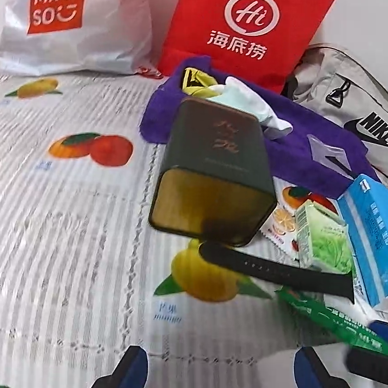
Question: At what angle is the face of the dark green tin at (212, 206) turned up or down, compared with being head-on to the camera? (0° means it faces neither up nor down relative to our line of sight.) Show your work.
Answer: Normal (right, down, forward): x=-0.04, y=0.66, z=-0.75
Result: 44 degrees down.

